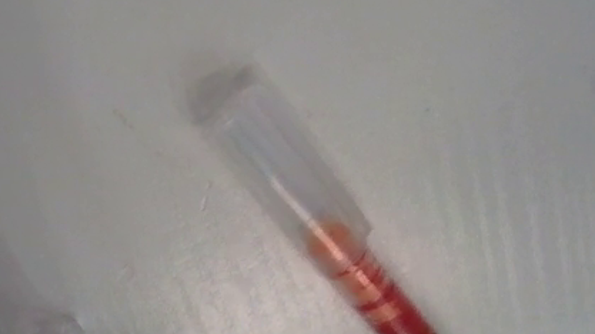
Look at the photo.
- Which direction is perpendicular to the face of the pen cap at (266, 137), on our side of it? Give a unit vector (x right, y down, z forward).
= [0.31, 0.22, -0.93]
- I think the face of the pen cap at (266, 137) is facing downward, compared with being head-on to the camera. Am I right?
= yes
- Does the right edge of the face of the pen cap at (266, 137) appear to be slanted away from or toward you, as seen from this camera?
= away from me
